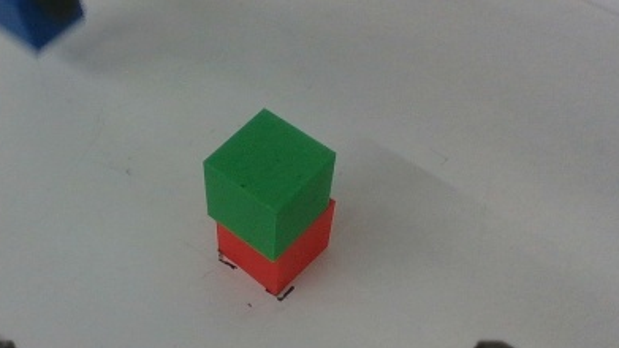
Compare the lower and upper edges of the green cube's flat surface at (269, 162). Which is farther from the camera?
The upper edge.
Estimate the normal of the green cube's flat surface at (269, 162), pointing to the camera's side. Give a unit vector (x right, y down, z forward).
x=0.03, y=-0.53, z=-0.85
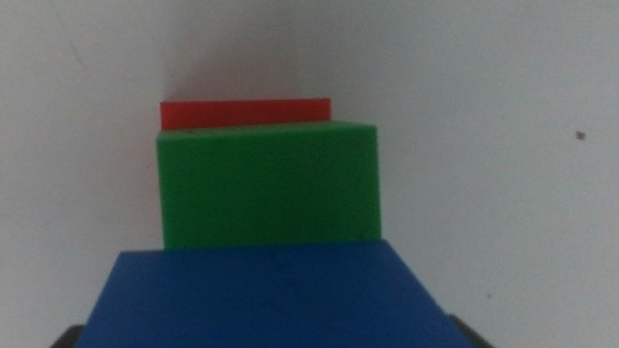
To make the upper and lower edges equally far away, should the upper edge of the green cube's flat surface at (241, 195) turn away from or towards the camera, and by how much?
Turn it 10° away from the camera.
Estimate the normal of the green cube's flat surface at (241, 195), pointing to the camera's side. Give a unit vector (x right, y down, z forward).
x=0.22, y=0.15, z=-0.96
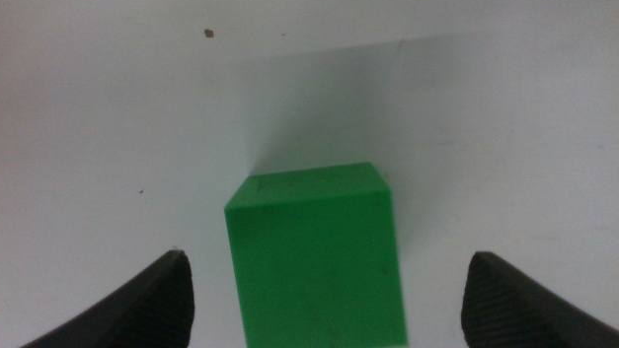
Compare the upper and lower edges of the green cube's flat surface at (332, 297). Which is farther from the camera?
The lower edge.
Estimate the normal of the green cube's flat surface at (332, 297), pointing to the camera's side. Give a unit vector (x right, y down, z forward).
x=-0.01, y=0.17, z=-0.99
